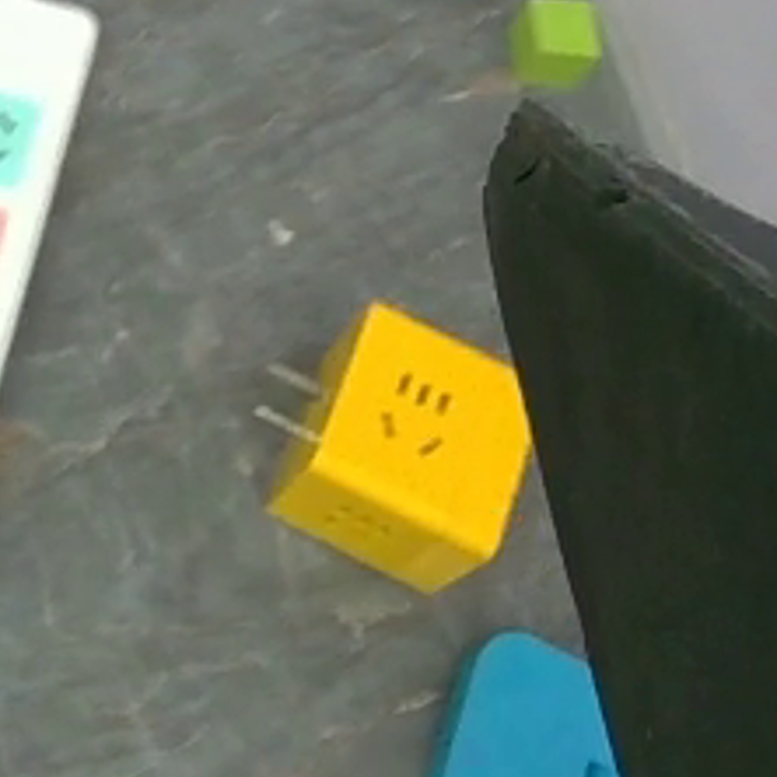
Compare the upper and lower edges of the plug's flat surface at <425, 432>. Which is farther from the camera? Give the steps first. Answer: Normal (right, down, forward): [0.30, -0.30, -0.91]
Result: The upper edge
